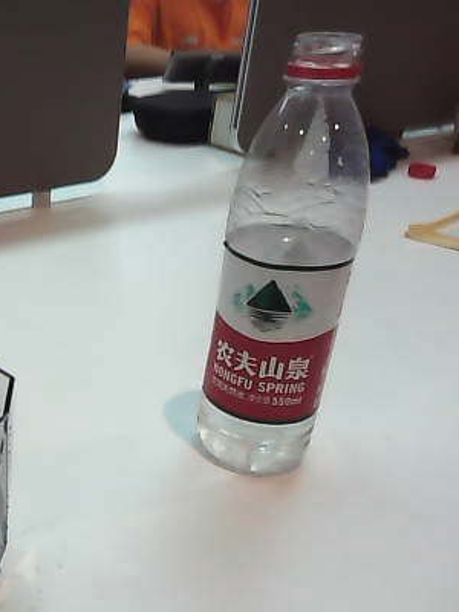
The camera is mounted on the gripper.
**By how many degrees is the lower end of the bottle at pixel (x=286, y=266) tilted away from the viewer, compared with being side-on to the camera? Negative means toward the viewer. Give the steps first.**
Ends: lower (x=249, y=474); upper (x=326, y=32)
Axis, upper to lower (right, down, forward): x=-0.11, y=0.95, z=0.30
Result: 15

